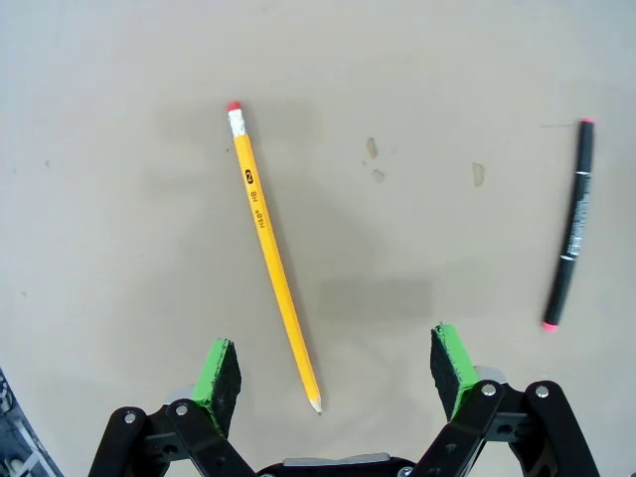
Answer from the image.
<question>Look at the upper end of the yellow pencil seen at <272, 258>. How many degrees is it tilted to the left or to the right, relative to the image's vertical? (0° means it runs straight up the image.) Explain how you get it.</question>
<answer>Ends: upper <232, 102>; lower <318, 413>
Result: left by 16°</answer>
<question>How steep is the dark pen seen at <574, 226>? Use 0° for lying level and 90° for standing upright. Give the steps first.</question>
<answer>Ends: upper <587, 118>; lower <547, 331>
Axis, lower to upper (right, down, forward): x=0.12, y=-0.97, z=-0.19
Up: x=0.01, y=0.20, z=-0.98
Result: 0°</answer>
